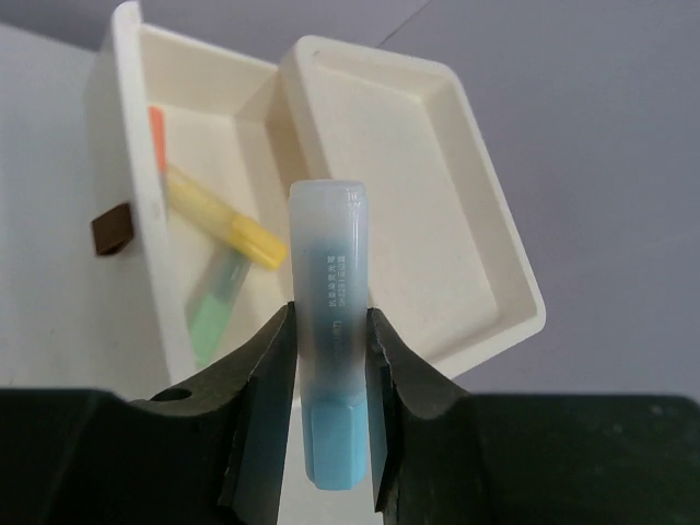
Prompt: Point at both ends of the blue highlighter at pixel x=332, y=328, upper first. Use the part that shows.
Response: x=329, y=180 and x=336, y=490

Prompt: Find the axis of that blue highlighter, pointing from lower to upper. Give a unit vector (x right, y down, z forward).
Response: [-0.01, -0.96, -0.29]

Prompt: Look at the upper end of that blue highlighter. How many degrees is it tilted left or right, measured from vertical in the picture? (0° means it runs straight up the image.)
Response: Left by 1°.

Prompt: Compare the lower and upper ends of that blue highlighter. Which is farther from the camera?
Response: Lower.

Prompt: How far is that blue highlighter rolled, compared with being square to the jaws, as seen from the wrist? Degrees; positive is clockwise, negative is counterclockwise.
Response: -1

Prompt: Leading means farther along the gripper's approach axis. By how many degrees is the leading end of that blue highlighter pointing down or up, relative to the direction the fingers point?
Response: Up by 57°.

